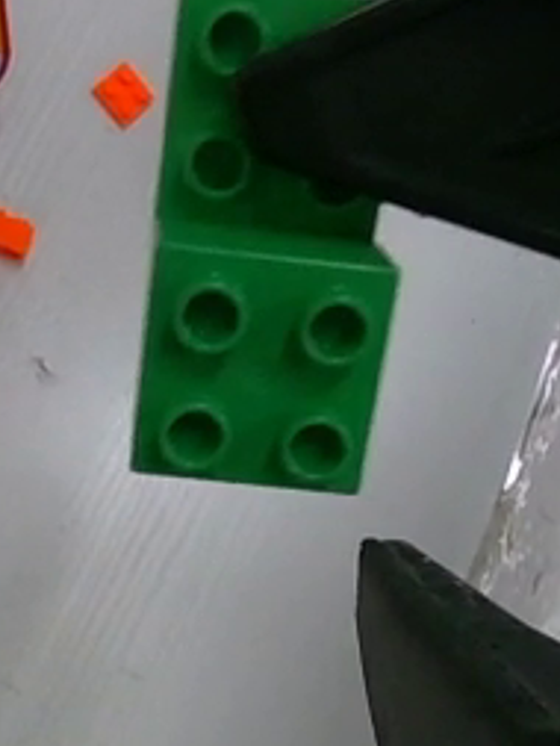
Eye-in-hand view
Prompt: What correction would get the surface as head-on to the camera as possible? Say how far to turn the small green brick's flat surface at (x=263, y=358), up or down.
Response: Turn it 14° up.

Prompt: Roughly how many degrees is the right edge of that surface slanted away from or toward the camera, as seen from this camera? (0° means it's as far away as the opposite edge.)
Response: 6° away from the camera.

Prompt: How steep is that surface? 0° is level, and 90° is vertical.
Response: 33°.

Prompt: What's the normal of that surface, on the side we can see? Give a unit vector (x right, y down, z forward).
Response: (0.12, 0.26, -0.96)

